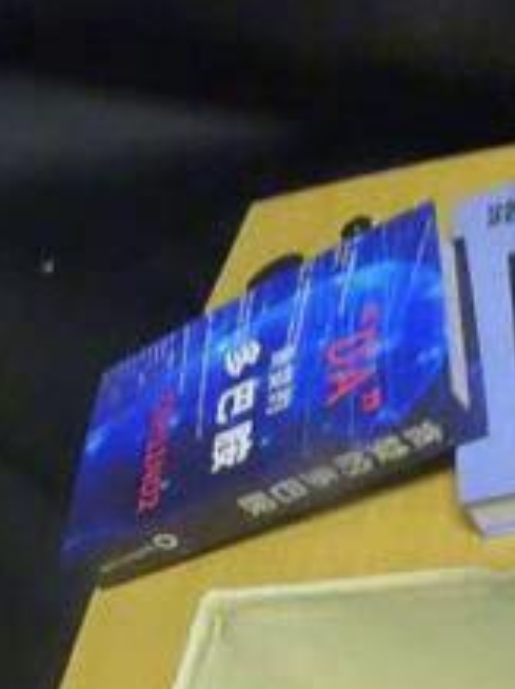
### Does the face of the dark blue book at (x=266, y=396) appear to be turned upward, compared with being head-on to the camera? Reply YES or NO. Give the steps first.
Normal (right, down, forward): (-0.65, -0.56, -0.51)
Result: YES

